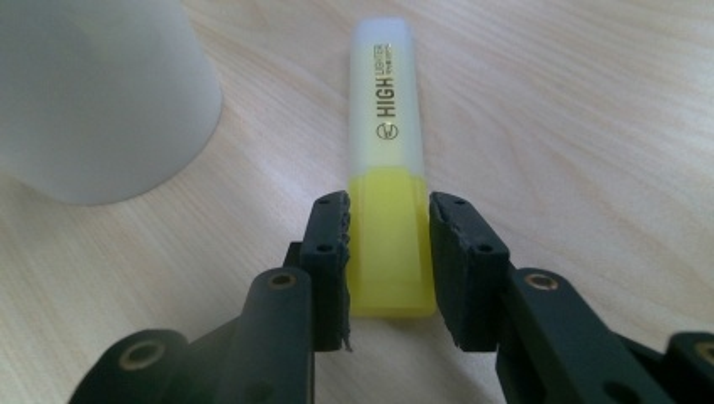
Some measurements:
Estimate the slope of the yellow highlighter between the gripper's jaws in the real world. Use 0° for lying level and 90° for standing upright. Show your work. Ends: lower x=394, y=316; upper x=378, y=18
Axis, upper to lower (right, down, forward): [0.01, 0.90, -0.43]
Up: [-0.06, -0.47, -0.88]
Result: 2 deg
